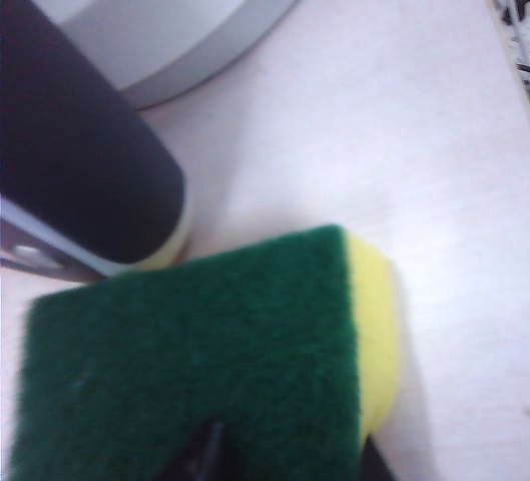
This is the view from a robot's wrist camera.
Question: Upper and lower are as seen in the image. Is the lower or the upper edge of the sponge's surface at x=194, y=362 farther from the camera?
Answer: upper

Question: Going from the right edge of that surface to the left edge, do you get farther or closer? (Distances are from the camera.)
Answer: farther

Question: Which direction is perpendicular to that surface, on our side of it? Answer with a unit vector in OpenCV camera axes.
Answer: x=-0.50, y=-0.32, z=-0.80

